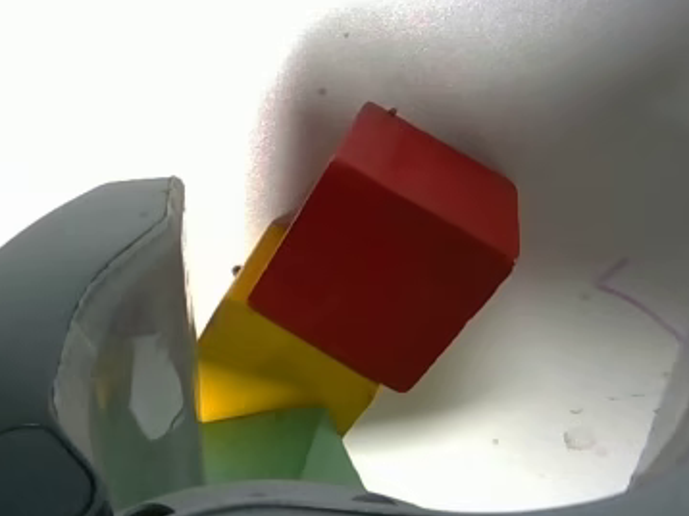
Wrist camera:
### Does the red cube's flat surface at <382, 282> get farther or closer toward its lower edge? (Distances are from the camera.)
Farther.

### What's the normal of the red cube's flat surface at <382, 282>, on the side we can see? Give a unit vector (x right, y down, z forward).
x=-0.12, y=0.35, z=-0.93

